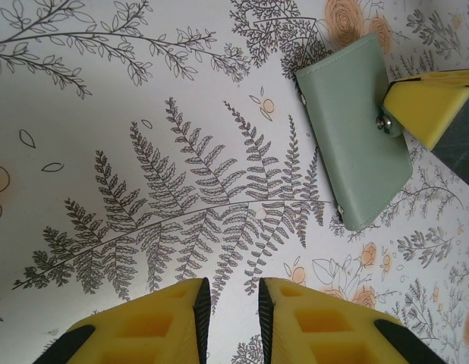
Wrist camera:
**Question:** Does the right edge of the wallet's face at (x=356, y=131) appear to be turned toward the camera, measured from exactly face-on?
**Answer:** No

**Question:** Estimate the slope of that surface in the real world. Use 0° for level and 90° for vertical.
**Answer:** 3°

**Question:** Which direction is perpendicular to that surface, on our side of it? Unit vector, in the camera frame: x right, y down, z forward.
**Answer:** (0.53, 0.07, -0.84)

